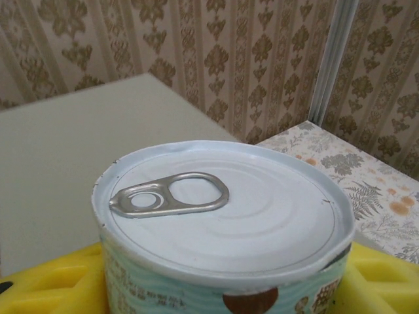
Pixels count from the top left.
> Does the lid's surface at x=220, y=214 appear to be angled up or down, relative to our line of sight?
up
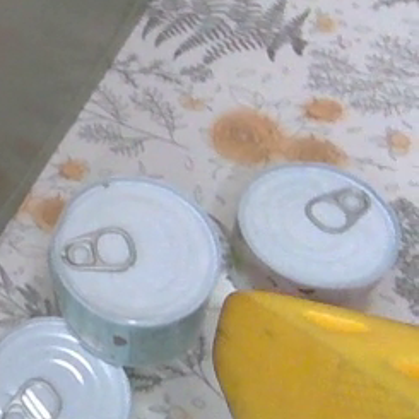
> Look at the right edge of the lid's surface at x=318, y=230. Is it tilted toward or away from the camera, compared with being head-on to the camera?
away
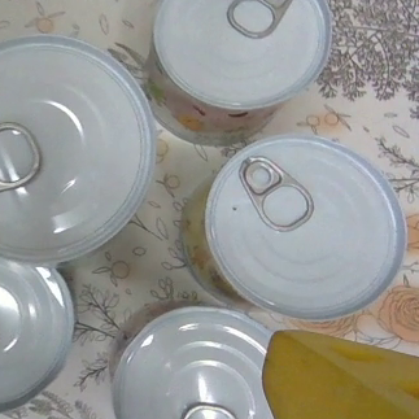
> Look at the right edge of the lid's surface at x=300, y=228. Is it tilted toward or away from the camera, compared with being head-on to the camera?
away
